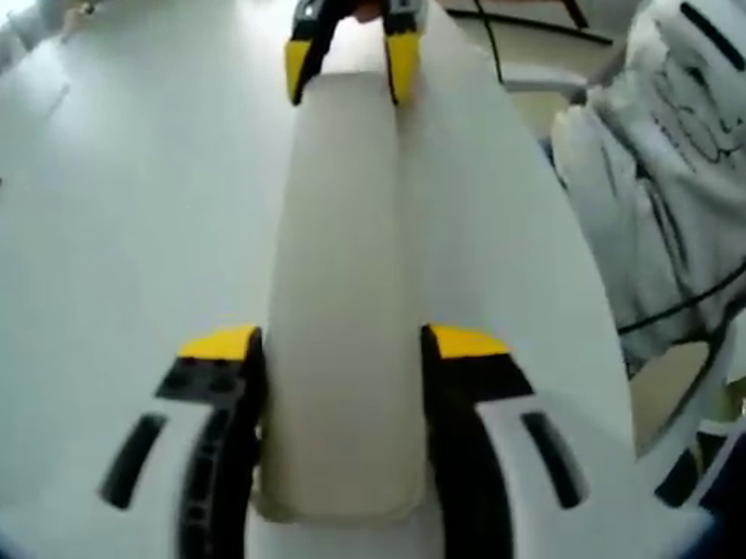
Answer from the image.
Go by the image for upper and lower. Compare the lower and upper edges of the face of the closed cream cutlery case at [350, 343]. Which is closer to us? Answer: Lower.
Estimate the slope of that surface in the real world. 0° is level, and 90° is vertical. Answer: 7°.
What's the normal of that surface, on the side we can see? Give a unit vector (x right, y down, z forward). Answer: (0.05, -0.47, -0.88)
